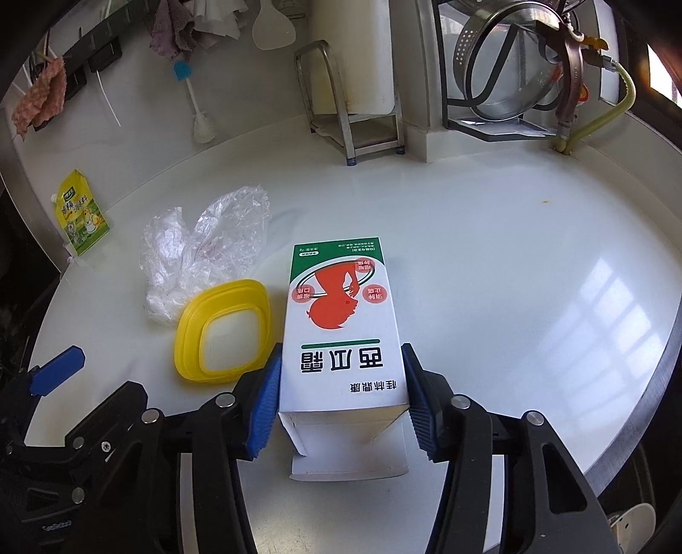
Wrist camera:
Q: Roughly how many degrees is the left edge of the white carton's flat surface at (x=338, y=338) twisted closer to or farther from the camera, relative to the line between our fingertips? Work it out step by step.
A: Normal (right, down, forward): x=-0.09, y=-0.68, z=-0.73
Line between the fingertips: x=1.00, y=0.00, z=0.00
Result: 5 degrees farther
